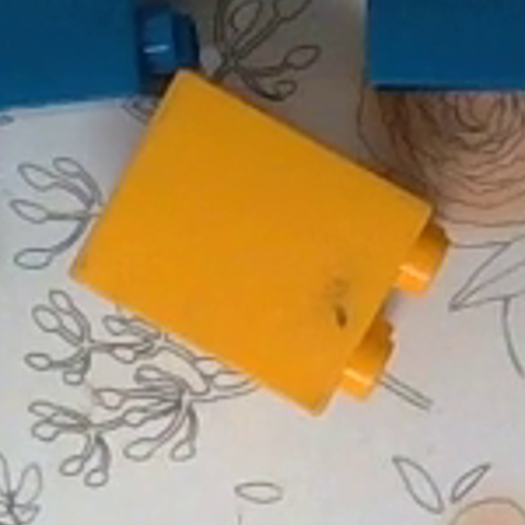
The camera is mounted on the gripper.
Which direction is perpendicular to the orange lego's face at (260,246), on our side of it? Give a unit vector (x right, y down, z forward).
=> (-0.09, 0.10, -0.99)
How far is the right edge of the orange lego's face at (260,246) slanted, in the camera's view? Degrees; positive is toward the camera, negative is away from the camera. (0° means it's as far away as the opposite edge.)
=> 6
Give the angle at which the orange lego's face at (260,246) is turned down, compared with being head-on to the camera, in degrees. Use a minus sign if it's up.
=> 5
